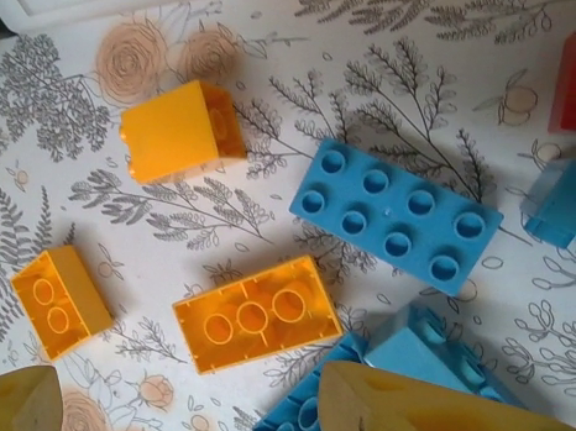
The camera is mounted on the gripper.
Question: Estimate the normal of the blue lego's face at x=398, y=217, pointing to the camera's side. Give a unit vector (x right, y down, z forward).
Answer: [-0.26, 0.09, -0.96]

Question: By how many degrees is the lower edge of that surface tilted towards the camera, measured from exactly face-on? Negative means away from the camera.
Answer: -5

